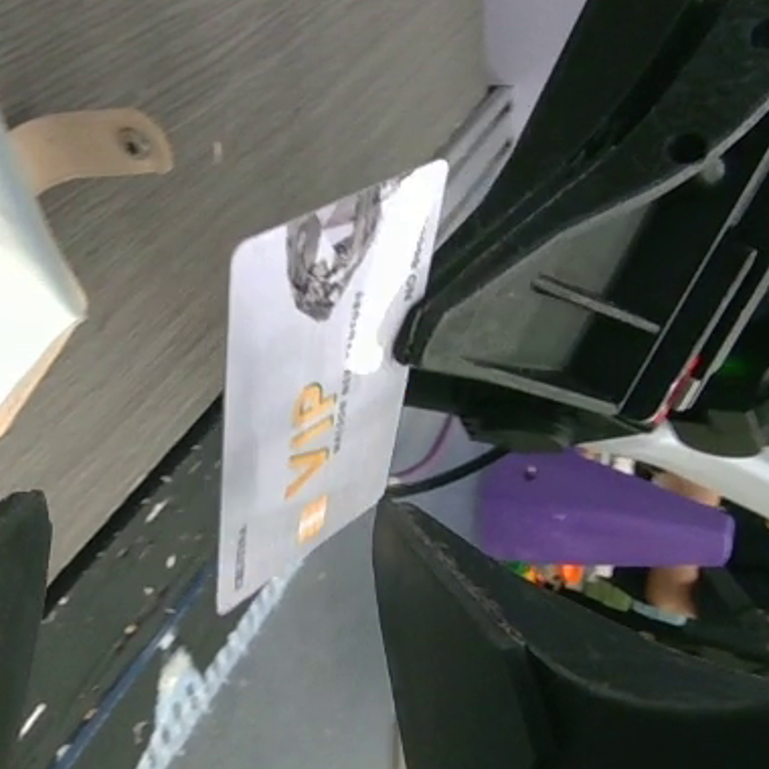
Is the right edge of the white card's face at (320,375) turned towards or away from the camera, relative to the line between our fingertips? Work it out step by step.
Normal (right, down, forward): x=0.77, y=0.45, z=-0.45
Line between the fingertips: x=0.98, y=0.00, z=0.19
Result: Away from the camera
